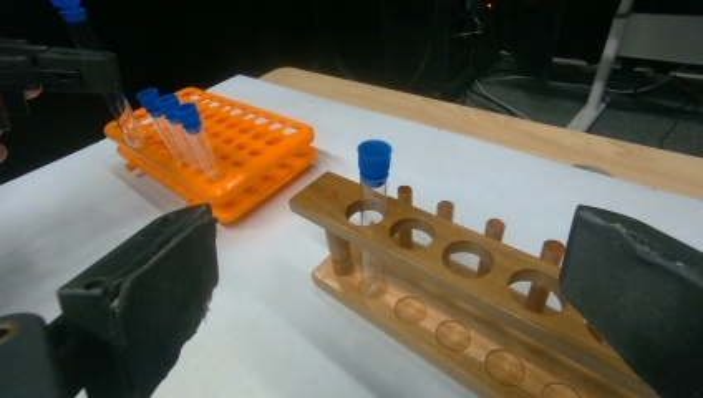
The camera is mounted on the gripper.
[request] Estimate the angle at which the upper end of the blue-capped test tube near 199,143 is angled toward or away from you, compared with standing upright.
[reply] toward by 5 deg
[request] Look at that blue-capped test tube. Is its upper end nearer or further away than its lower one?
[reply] nearer
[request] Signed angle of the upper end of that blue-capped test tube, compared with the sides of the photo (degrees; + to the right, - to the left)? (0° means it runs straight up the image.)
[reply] -22
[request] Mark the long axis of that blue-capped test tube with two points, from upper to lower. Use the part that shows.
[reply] 184,104 and 214,180
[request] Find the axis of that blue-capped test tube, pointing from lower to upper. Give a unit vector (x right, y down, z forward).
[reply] (-0.04, -0.72, -0.69)
